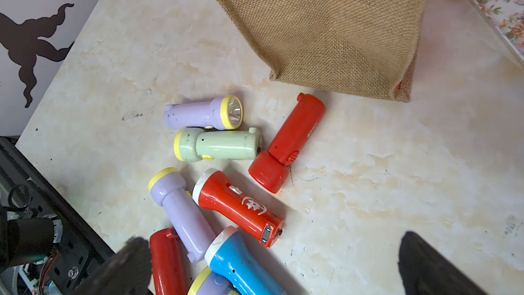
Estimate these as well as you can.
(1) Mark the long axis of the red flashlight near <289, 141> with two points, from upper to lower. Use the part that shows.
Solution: <317, 98> and <261, 185>
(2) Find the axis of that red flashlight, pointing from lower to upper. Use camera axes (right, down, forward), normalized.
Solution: x=0.58, y=-0.82, z=0.01
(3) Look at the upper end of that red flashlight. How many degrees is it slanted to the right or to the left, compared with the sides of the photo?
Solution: 33° to the right
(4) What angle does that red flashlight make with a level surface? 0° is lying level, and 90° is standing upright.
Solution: 5°
